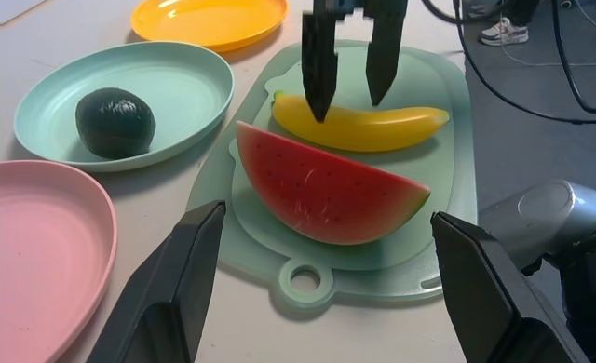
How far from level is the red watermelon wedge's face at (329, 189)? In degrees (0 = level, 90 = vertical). 67 degrees
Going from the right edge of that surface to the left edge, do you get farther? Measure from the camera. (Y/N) Y
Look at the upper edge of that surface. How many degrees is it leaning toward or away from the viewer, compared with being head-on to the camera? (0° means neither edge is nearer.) toward by 20 degrees
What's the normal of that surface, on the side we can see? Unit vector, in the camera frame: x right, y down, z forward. (-0.54, 0.29, -0.79)
